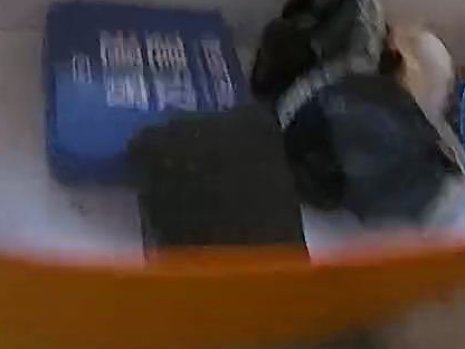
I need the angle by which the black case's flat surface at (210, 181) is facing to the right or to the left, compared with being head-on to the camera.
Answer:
9° to the right
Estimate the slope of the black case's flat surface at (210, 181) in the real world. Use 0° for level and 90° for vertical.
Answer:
10°
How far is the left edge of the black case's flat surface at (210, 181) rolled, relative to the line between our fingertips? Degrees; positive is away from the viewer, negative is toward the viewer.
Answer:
-8
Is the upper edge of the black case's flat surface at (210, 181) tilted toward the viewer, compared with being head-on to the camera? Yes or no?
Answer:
no
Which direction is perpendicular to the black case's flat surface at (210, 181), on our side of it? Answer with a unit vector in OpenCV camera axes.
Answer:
(0.17, -0.43, -0.89)
